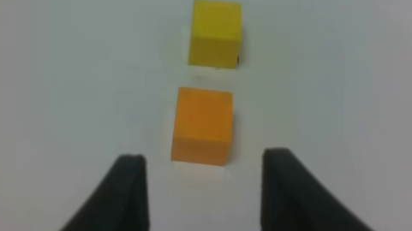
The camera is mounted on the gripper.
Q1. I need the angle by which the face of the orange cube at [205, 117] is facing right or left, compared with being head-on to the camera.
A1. right by 6 deg

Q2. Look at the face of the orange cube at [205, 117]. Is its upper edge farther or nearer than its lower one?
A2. farther

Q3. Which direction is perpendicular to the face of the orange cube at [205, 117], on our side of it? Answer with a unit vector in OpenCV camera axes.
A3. (0.10, -0.40, -0.91)

